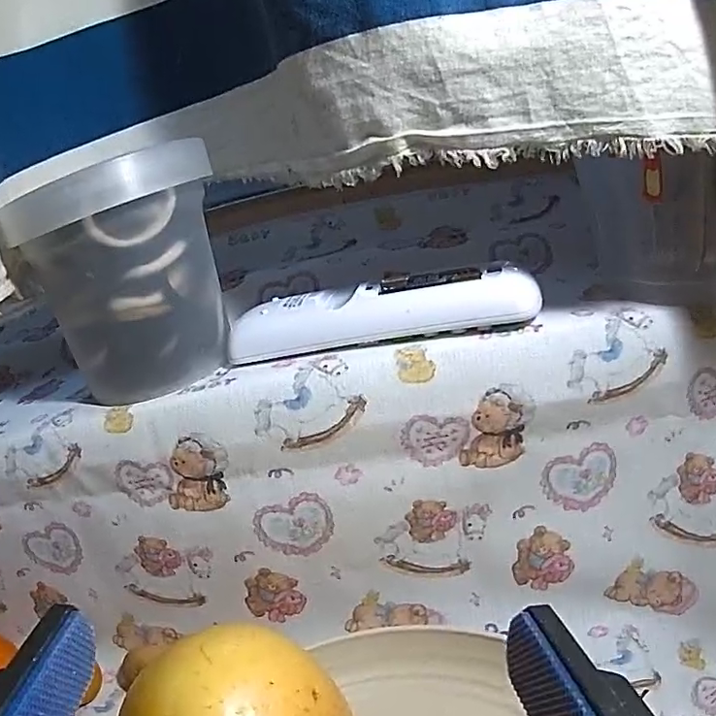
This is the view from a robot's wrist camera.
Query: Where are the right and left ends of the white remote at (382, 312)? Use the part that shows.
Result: (541, 289) and (224, 342)
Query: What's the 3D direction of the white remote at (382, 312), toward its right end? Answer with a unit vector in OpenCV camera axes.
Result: [0.96, -0.15, -0.23]
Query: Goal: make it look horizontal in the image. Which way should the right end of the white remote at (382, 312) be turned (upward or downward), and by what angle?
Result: turn it down by 9 degrees
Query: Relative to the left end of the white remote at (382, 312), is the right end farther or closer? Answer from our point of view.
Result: closer
